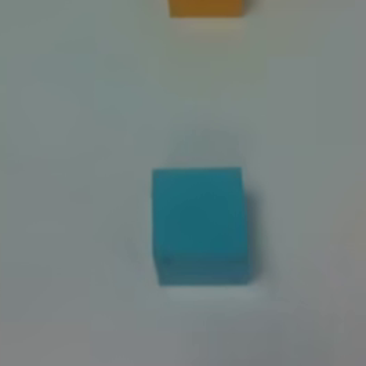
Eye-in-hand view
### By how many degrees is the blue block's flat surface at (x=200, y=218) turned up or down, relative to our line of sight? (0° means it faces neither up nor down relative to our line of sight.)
up by 19°

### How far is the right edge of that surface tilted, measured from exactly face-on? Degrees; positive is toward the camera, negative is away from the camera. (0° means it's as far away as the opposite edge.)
0

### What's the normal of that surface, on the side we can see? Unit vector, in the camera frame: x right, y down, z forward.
[-0.02, -0.37, -0.93]

